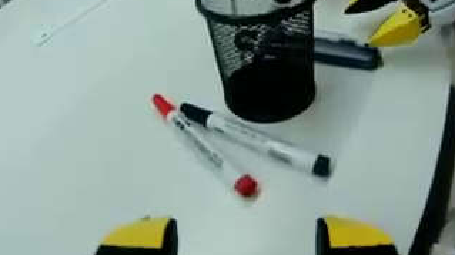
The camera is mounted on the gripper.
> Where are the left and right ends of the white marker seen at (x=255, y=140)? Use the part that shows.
(x=181, y=106) and (x=330, y=171)
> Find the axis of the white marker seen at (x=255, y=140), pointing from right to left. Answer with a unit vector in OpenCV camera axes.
(-0.79, -0.36, 0.49)
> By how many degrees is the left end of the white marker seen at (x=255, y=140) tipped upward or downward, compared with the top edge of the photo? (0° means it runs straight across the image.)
24° up
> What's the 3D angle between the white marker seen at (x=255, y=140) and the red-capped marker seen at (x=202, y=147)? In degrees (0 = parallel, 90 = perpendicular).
15°
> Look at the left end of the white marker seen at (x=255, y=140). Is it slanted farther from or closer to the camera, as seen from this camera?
farther
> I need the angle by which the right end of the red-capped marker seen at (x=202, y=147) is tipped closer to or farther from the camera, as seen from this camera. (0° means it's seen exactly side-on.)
38° closer
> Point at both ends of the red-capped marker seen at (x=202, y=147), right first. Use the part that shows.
(x=254, y=196) and (x=153, y=96)
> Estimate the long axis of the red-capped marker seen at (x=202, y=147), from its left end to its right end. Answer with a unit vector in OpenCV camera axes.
(0.62, 0.53, -0.58)
